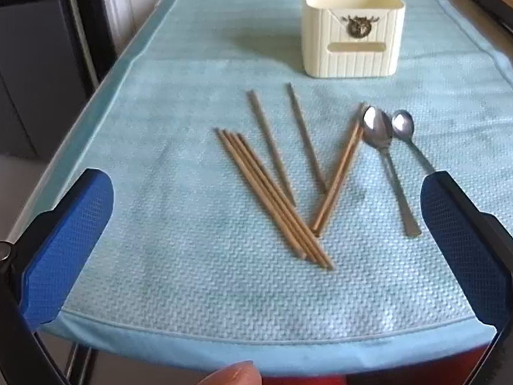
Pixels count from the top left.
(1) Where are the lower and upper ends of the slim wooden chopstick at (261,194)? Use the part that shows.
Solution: (305,258) and (218,128)
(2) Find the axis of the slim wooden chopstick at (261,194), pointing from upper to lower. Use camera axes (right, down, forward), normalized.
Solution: [0.43, 0.68, -0.60]
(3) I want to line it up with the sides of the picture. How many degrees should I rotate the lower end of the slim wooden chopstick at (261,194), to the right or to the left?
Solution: Turn it to the left by 33°.
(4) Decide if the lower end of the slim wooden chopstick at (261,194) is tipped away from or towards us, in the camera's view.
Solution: Towards us.
